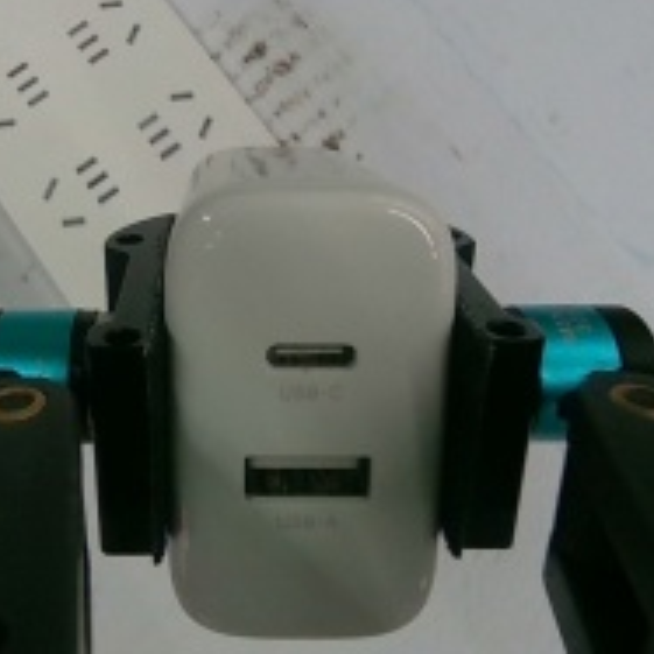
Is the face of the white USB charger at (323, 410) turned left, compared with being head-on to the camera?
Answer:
Nope
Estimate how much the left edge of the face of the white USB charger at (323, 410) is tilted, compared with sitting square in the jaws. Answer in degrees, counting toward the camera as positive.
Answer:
-1
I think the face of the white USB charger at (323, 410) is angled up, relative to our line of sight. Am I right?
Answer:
Nope
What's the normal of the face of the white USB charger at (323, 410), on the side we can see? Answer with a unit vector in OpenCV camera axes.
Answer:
[0.15, 0.31, -0.94]
